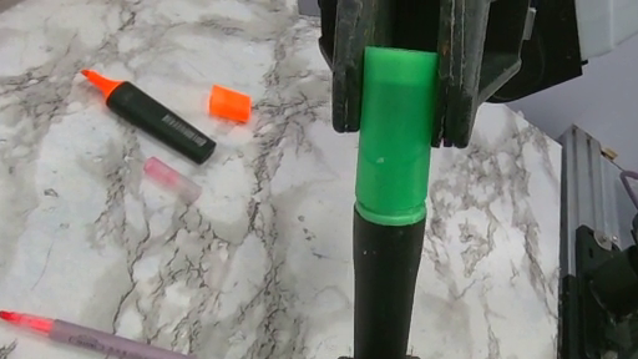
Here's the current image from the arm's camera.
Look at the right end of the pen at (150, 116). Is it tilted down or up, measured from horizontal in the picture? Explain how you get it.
Ends: right (210, 155); left (82, 71)
Result: down
